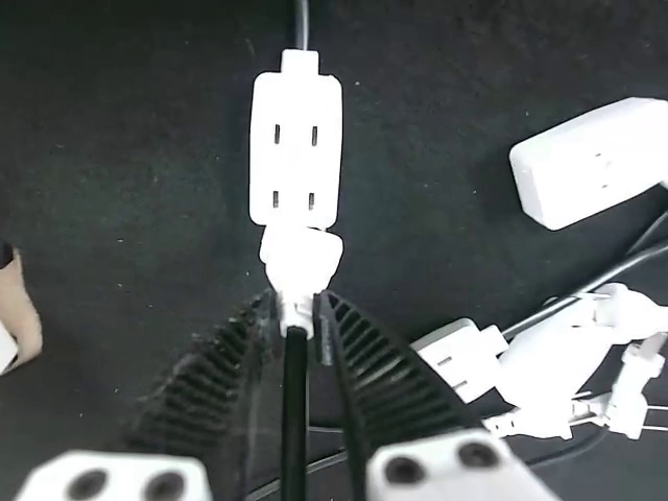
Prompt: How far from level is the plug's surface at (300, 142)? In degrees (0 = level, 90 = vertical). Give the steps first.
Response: Normal (right, down, forward): [0.07, 0.10, -0.99]
Up: [0.06, 0.47, -0.88]
Result: 22 deg

